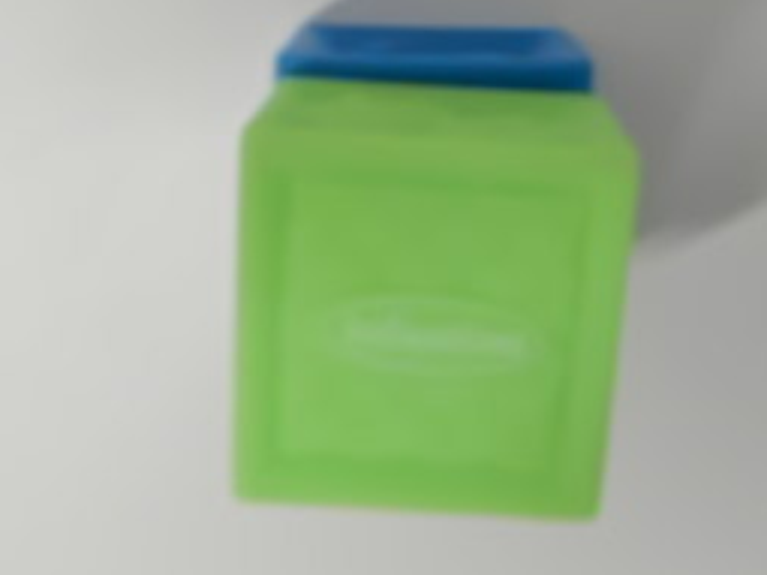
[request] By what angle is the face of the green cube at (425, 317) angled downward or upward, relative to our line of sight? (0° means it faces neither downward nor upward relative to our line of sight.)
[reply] downward by 16°
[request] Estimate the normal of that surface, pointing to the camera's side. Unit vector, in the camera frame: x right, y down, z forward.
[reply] (-0.02, 0.26, -0.97)
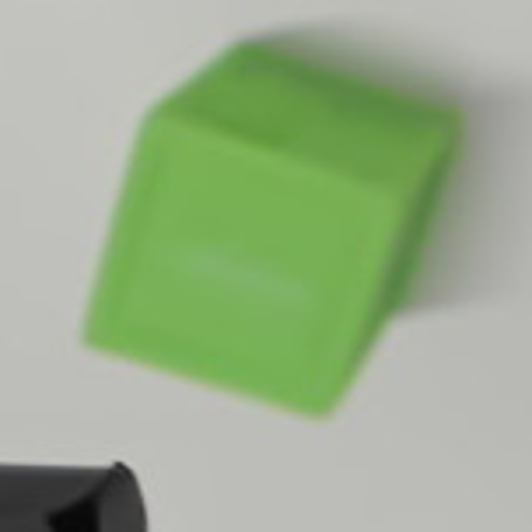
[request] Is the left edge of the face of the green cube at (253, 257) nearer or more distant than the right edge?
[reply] more distant
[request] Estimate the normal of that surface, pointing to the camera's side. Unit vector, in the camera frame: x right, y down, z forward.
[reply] (-0.21, 0.31, -0.93)
